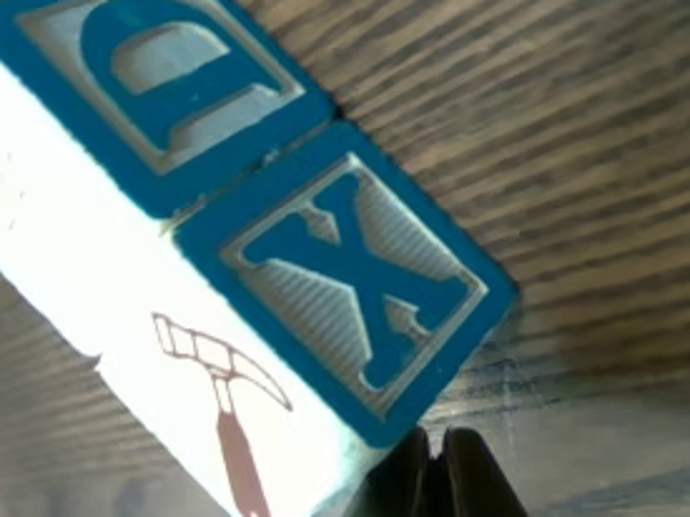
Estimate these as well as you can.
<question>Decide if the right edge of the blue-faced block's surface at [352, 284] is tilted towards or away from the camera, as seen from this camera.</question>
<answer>away</answer>
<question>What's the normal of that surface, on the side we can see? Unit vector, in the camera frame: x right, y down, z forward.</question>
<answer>(0.43, -0.49, -0.76)</answer>
